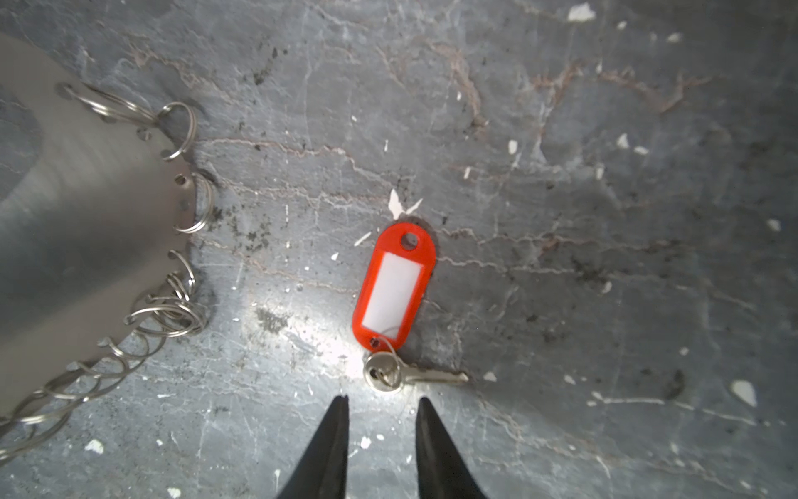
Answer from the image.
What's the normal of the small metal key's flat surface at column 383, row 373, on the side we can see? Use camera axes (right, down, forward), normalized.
x=-0.18, y=0.21, z=-0.96
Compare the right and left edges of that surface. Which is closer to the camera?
right
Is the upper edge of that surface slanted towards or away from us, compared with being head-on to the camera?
towards
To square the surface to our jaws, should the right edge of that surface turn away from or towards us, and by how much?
turn it 14 degrees away from us
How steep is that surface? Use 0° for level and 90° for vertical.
4 degrees
